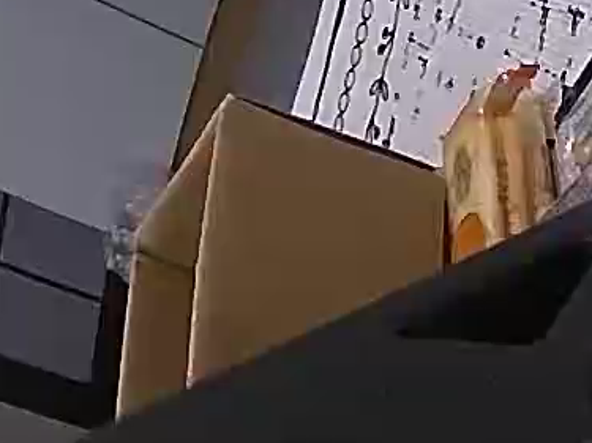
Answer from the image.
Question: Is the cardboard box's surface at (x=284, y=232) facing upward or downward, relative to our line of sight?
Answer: up

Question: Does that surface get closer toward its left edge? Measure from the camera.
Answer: yes

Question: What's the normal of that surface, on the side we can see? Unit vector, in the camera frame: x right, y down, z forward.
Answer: (0.21, -0.36, -0.91)

